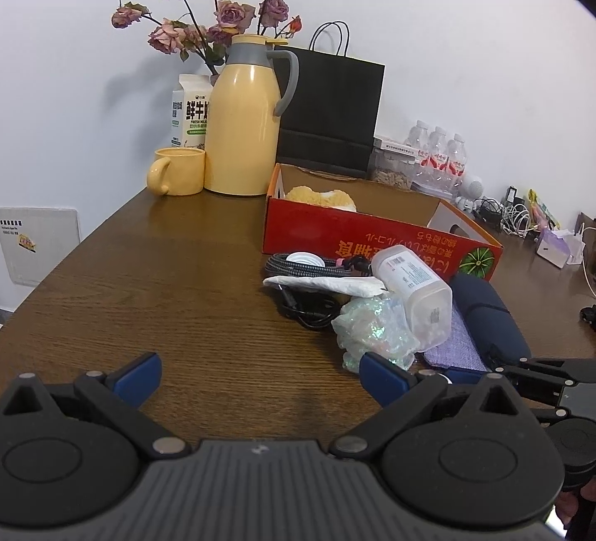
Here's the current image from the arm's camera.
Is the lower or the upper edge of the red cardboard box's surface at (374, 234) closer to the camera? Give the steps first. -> Normal (right, down, forward): (0.00, 0.53, -0.85)
Result: upper
